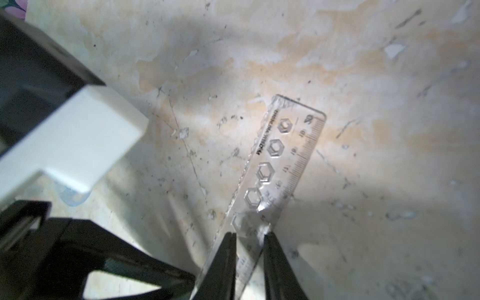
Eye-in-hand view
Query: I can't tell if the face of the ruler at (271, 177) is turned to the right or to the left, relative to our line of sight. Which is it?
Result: To the left.
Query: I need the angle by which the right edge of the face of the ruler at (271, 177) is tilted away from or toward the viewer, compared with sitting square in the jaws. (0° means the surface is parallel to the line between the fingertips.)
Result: Toward the viewer by 23 degrees.
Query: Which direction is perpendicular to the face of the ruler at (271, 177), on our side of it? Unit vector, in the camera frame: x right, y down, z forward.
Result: [-0.43, 0.00, -0.90]
